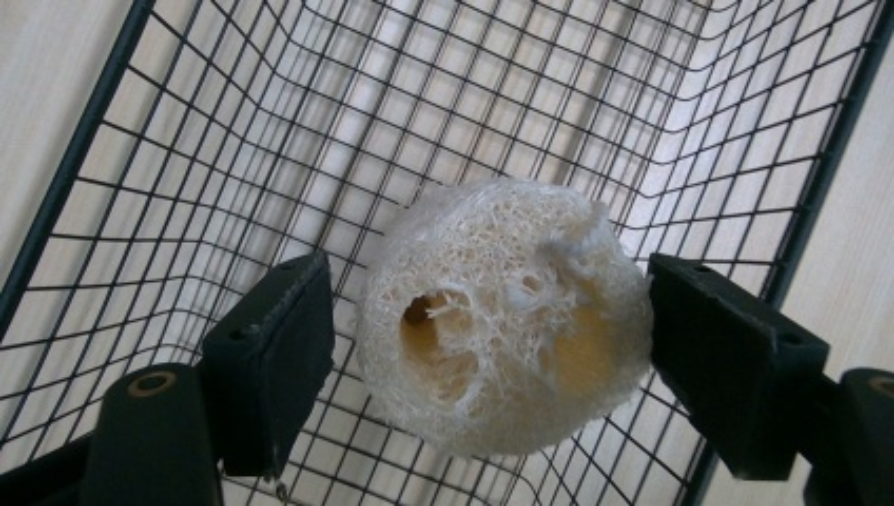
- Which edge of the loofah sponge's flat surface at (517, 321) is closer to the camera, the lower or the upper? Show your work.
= Normal (right, down, forward): [0.02, 0.27, -0.96]
Result: The upper edge.
